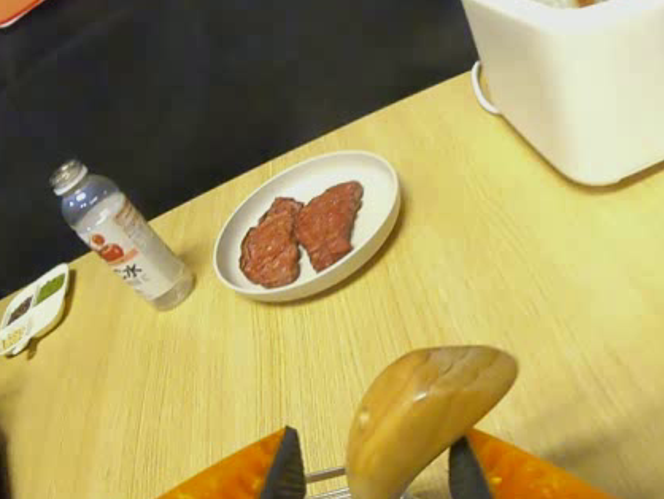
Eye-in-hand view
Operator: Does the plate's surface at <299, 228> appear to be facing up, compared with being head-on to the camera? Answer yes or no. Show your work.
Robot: Normal (right, down, forward): x=-0.44, y=-0.64, z=-0.62
Result: yes
